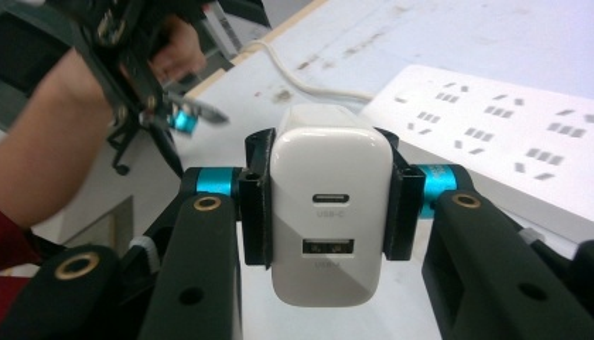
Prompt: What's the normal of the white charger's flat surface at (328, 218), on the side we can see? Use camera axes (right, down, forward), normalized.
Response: x=-0.02, y=0.27, z=-0.96

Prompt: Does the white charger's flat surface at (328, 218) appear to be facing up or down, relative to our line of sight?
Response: down

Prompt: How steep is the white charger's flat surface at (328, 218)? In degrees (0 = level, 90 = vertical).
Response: 60 deg

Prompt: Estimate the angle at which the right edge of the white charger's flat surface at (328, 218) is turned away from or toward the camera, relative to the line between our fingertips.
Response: 2 deg toward

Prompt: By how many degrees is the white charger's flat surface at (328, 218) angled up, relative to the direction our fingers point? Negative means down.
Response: 2

